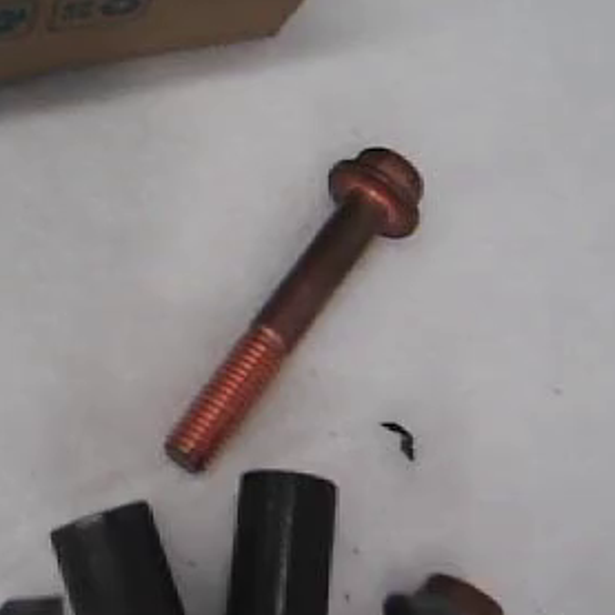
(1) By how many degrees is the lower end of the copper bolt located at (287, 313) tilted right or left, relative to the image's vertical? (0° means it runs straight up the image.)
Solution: 36° left.
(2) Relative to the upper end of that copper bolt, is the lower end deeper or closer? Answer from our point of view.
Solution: Closer.
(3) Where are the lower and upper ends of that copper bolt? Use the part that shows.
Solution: (176, 464) and (403, 157)
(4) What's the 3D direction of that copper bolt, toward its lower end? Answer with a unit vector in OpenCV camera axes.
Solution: x=-0.53, y=0.72, z=-0.44
